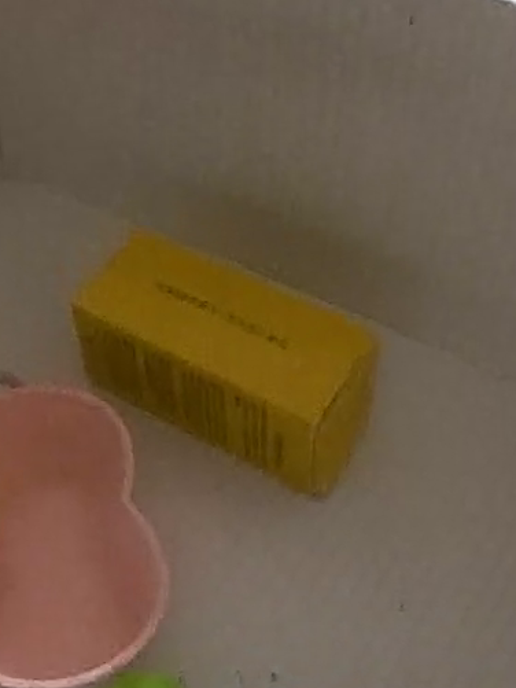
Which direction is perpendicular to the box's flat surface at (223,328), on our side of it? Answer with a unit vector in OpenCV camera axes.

x=-0.08, y=-0.55, z=-0.83

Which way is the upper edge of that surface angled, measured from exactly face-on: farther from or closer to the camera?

farther from the camera

